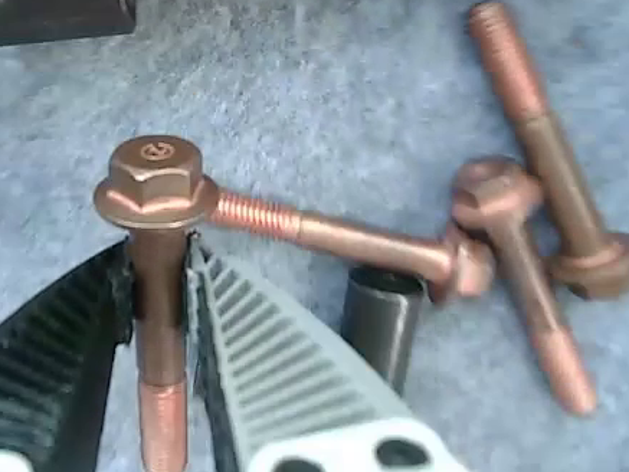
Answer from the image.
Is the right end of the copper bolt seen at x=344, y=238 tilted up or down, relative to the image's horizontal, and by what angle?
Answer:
15° down
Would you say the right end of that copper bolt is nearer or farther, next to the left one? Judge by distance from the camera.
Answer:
Farther
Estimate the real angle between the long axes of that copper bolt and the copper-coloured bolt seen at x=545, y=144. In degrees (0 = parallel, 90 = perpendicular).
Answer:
49°
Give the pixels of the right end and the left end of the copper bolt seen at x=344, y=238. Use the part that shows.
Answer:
x=492, y=277 and x=214, y=203
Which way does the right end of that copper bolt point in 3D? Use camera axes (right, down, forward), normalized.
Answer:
(0.96, 0.25, 0.11)
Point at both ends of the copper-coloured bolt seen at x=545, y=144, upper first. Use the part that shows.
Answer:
x=479, y=4 and x=615, y=297
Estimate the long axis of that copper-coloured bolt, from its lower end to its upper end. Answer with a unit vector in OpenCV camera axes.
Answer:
(-0.43, -0.85, -0.29)
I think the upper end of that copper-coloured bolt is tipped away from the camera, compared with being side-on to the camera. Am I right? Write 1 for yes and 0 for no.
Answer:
0
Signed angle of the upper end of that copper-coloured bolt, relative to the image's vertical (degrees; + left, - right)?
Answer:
25
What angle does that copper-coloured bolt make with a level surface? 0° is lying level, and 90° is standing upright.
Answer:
6°
